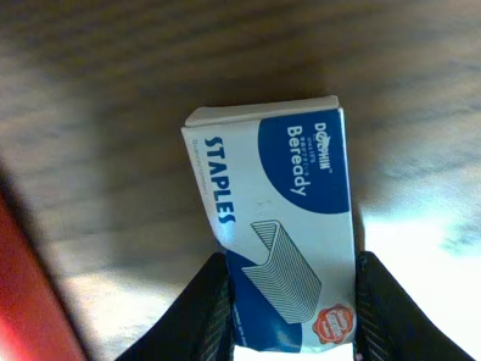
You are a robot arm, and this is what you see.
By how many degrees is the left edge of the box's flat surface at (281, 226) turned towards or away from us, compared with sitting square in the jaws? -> 2 degrees towards
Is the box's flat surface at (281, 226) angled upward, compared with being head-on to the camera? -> no
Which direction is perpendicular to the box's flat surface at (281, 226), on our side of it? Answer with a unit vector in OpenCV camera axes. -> (-0.10, 0.36, -0.93)
